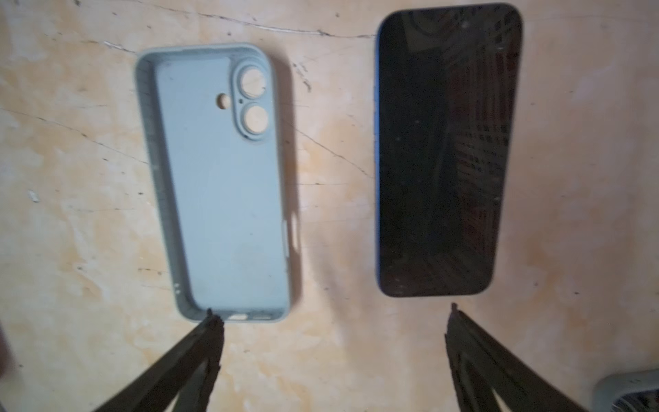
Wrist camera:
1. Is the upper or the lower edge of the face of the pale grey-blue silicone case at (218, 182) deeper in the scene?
Lower.
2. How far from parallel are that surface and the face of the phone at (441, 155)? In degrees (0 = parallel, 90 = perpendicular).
1 degree.
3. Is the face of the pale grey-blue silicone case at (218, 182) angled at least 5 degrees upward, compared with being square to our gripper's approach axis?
Yes.
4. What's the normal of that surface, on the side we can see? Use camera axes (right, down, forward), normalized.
x=-0.04, y=0.24, z=-0.97
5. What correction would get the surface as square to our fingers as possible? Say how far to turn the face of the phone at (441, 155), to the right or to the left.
Turn it 2 degrees right.
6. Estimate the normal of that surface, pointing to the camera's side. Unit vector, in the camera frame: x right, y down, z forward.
x=-0.05, y=0.25, z=-0.97
